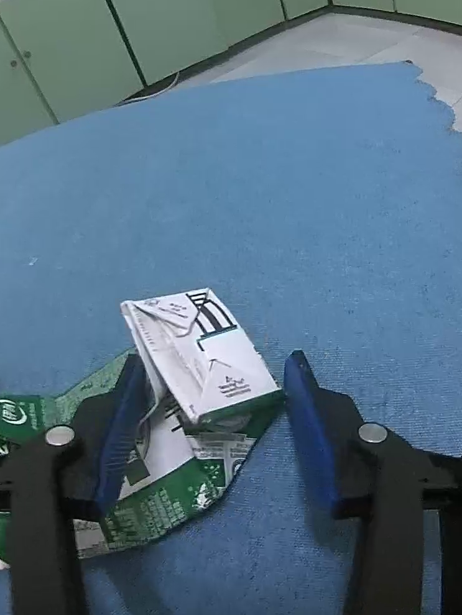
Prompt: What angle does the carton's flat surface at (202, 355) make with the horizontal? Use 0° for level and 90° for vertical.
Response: 26 deg

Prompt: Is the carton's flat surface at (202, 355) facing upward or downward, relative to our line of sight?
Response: Up

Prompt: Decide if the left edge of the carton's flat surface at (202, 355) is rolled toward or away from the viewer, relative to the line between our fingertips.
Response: Toward

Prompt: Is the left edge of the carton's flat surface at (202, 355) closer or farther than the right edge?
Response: Closer

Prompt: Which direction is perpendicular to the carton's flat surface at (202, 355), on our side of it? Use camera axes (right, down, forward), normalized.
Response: x=0.18, y=-0.63, z=-0.75

